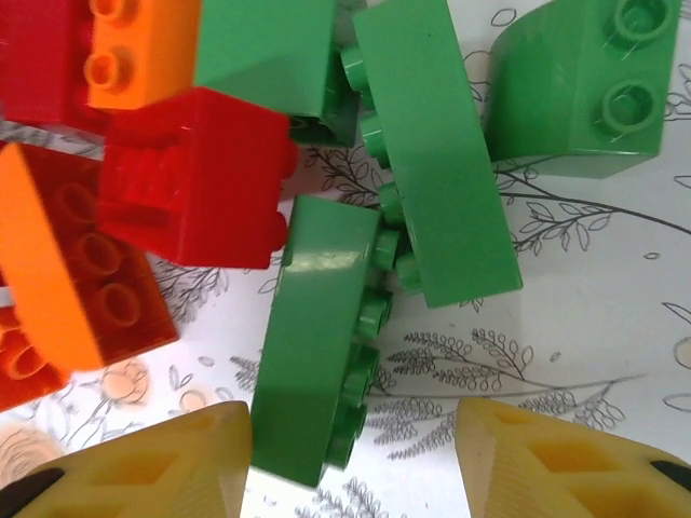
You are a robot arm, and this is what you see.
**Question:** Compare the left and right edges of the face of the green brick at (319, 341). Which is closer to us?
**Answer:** right

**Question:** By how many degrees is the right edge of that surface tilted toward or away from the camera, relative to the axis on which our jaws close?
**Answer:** toward by 13°

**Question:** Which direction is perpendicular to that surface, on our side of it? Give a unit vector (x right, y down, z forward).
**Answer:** x=-0.22, y=0.05, z=-0.97

